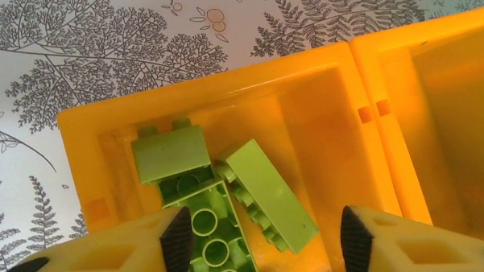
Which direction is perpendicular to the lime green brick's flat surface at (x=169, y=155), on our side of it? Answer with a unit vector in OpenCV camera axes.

(0.20, -0.23, -0.95)

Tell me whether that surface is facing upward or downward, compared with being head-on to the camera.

Up.

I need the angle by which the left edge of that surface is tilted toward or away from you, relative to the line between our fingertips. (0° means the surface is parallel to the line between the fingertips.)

Toward by 16°.

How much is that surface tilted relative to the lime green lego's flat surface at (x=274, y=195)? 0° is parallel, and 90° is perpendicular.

12°.

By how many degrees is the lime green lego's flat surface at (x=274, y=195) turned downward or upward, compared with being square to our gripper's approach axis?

Up by 32°.

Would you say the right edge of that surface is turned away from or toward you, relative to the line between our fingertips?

Away.

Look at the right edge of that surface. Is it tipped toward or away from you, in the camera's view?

Away.

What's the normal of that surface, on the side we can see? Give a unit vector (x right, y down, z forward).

(0.23, -0.02, -0.97)

